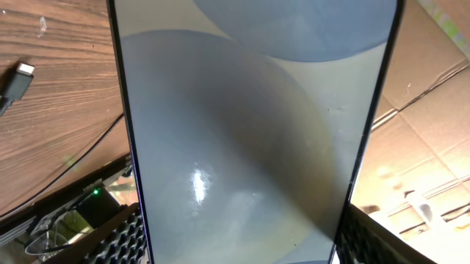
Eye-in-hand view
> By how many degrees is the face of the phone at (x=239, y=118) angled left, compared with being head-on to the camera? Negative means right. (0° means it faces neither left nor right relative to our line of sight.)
0
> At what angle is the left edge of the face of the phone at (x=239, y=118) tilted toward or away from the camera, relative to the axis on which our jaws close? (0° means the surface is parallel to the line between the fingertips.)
0°
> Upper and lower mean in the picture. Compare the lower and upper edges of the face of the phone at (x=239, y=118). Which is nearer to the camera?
the upper edge
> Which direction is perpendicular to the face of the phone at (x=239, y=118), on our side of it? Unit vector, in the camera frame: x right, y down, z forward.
[-0.01, 0.38, -0.92]
